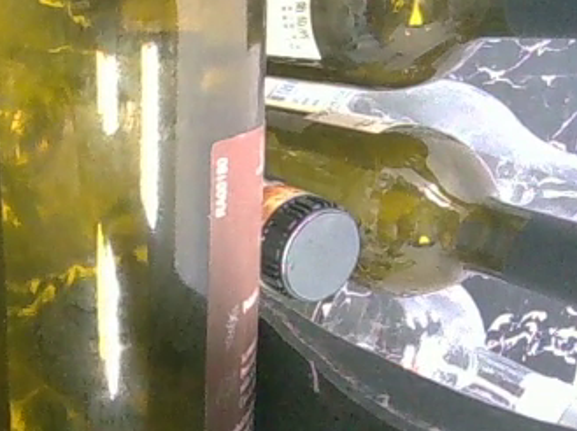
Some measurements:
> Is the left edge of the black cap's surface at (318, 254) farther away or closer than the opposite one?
Closer
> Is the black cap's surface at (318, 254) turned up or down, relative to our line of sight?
Down
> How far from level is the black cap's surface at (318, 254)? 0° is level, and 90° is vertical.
1°
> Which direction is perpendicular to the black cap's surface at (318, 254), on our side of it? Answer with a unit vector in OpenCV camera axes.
(0.64, 0.25, -0.73)
